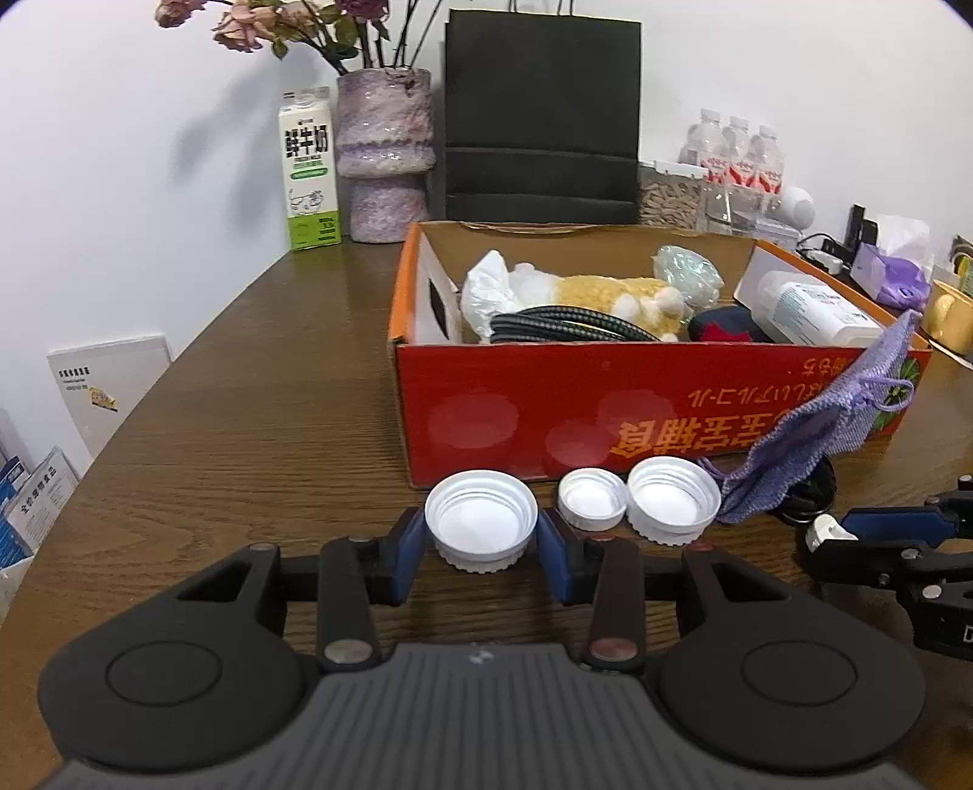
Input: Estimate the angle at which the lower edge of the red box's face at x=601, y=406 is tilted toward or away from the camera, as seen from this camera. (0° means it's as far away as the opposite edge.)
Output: 40° away
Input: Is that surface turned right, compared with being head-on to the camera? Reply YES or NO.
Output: YES
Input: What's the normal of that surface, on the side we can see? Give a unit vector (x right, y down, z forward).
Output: [0.10, 0.60, -0.79]
